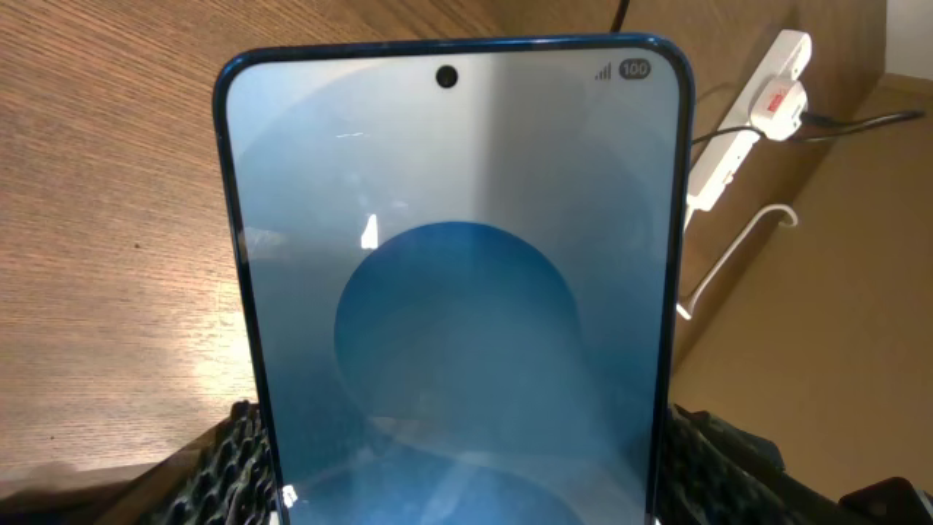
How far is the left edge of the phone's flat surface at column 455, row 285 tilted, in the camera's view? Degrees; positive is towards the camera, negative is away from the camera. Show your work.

Normal (right, down, forward): [-0.02, 0.24, -0.97]
Result: -3

